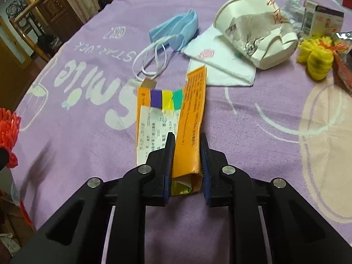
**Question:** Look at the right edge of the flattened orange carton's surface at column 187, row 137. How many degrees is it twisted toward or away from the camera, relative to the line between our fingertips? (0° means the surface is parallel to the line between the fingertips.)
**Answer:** 33 degrees toward.

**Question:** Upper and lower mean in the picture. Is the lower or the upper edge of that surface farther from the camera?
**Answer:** Upper.

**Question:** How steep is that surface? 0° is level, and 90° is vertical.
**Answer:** 27 degrees.

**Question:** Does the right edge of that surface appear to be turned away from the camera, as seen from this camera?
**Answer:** No.

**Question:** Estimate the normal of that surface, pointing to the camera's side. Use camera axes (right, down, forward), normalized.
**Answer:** [-0.58, -0.53, -0.61]

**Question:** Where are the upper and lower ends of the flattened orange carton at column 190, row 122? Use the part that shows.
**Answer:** column 197, row 64 and column 182, row 180

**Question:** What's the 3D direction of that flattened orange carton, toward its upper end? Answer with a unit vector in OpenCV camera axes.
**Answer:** [0.16, -0.82, 0.54]

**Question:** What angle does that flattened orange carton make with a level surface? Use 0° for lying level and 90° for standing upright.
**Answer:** 12 degrees.

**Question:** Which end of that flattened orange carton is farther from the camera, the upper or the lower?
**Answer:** Upper.

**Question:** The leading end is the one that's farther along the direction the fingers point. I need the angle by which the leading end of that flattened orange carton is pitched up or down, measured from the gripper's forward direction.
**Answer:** 29 degrees up.

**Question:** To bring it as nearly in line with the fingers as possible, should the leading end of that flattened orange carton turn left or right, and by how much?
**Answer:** Turn it 7 degrees left.

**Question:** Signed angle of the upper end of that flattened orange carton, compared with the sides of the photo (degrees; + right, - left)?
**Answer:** 7

